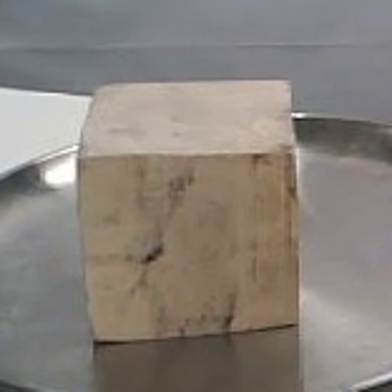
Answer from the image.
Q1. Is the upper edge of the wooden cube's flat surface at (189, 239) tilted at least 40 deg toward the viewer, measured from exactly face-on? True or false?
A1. False.

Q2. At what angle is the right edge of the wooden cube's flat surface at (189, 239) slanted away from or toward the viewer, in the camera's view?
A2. Toward by 1 deg.

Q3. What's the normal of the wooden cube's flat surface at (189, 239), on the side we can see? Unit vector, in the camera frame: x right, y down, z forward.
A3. x=-0.01, y=0.41, z=-0.91

